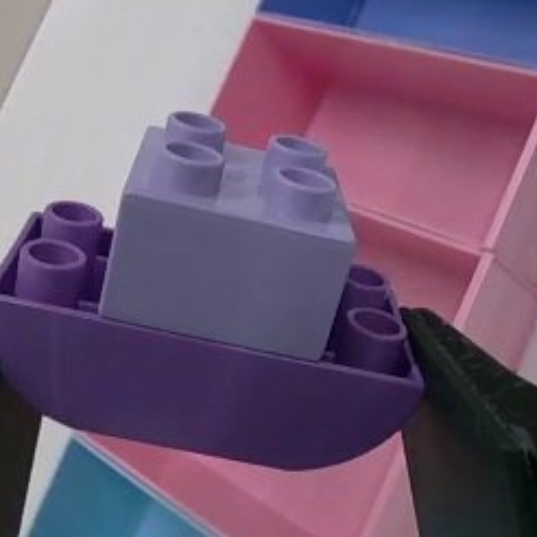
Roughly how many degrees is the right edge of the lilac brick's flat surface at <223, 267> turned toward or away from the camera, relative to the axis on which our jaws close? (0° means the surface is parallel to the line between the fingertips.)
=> toward by 1°
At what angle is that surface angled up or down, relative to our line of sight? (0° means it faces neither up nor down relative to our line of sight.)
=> down by 24°
